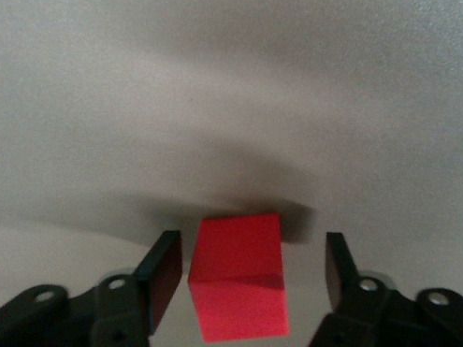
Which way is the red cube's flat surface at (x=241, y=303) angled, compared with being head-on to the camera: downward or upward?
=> Down.
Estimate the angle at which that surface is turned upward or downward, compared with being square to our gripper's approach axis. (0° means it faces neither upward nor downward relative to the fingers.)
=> Down by 16 deg.
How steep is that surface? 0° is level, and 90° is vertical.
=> 4 deg.
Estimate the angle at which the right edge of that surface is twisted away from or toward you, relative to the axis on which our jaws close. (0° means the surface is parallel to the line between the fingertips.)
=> Away by 4 deg.
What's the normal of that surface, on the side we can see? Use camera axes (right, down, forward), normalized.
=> x=-0.04, y=0.47, z=-0.88
